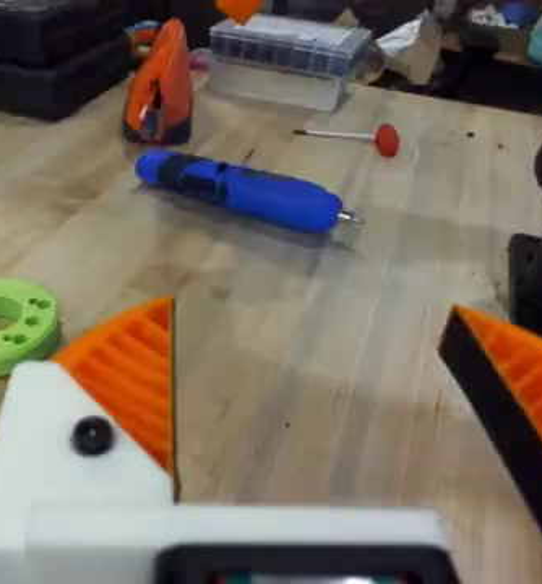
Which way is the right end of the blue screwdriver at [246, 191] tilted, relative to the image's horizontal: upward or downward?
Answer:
down
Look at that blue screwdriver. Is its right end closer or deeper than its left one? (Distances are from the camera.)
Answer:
closer
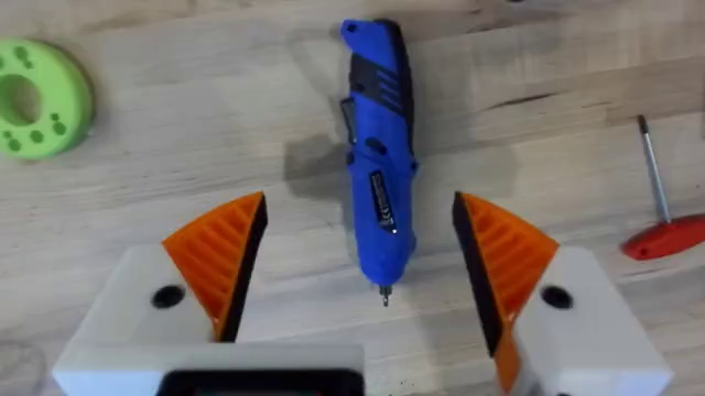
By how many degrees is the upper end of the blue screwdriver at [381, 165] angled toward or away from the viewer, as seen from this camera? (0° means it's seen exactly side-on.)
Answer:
toward by 8°
